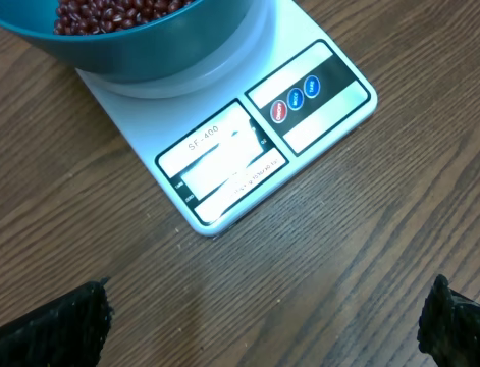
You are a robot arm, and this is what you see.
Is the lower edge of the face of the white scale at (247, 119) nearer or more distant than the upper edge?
Nearer.
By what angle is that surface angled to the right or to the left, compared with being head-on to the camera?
Left by 3 deg.
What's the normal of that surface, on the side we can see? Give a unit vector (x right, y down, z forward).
x=-0.06, y=-0.18, z=-0.98
